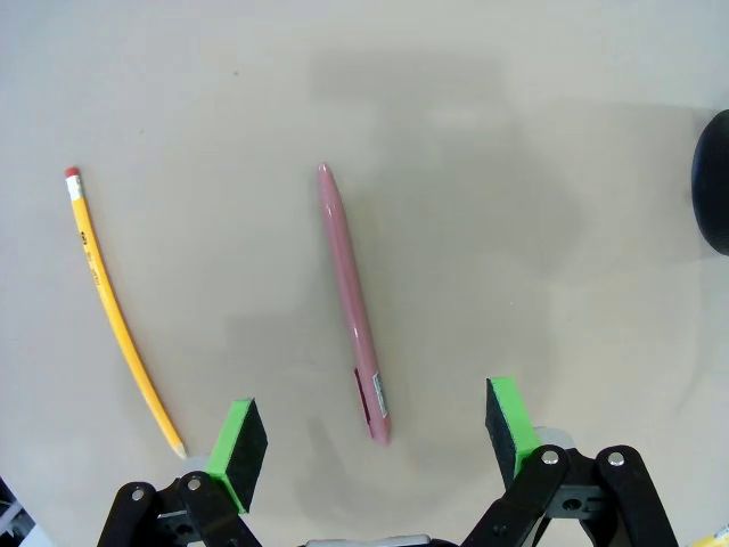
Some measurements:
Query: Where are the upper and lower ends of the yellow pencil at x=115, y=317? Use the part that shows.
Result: x=69, y=168 and x=183, y=458
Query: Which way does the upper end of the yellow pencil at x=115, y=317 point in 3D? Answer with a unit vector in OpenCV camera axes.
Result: [-0.23, -0.93, -0.27]
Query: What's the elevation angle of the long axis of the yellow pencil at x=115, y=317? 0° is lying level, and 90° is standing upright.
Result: 0°
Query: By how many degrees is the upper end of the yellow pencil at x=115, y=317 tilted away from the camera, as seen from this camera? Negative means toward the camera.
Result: -12
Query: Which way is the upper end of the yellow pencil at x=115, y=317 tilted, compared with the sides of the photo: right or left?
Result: left
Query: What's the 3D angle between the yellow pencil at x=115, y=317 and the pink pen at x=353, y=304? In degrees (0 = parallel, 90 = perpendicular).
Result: 3°
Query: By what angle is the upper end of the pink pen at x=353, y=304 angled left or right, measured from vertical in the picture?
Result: left by 12°
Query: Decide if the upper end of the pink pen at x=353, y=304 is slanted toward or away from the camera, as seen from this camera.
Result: toward
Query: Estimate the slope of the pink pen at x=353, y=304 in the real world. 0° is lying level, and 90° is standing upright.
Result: 0°
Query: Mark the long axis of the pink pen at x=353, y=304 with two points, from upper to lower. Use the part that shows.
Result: x=324, y=163 and x=383, y=445
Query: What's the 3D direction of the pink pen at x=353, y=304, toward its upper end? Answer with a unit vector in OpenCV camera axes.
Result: [-0.19, -0.94, -0.27]
